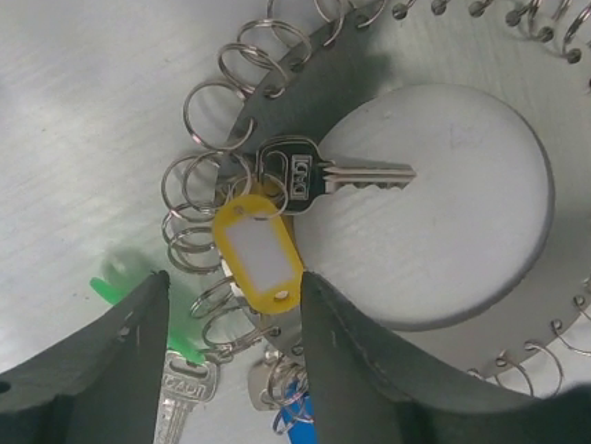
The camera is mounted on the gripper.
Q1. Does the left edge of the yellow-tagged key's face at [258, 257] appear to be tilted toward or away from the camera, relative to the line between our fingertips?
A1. toward

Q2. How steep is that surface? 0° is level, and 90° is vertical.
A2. 15 degrees

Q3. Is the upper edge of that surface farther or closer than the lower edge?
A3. closer

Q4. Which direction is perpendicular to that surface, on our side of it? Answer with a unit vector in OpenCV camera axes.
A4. [0.28, 0.43, -0.86]

